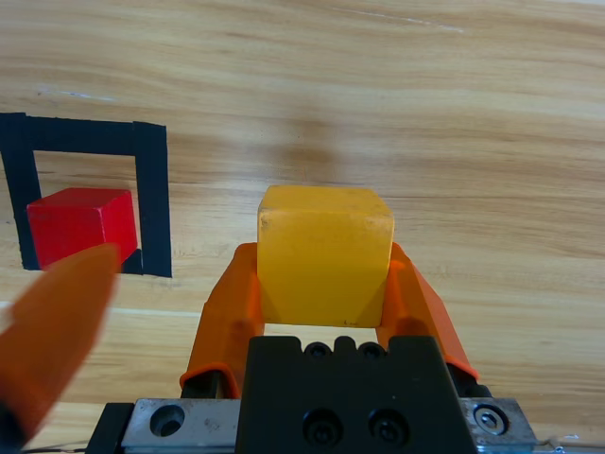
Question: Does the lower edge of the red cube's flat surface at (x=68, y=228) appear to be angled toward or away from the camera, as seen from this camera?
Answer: Away

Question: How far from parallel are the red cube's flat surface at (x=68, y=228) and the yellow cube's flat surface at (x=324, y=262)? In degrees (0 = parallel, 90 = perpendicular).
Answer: 2 degrees

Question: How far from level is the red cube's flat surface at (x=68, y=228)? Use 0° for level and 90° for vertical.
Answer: 0 degrees

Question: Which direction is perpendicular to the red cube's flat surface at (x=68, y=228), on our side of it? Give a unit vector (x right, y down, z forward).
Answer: (0.02, 0.34, -0.94)

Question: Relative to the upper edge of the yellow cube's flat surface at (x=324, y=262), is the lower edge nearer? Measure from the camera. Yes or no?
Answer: No

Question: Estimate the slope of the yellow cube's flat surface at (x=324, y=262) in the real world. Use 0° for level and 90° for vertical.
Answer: 2 degrees

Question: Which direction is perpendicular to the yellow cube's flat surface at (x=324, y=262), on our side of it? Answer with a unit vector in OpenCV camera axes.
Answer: (-0.01, 0.32, -0.95)

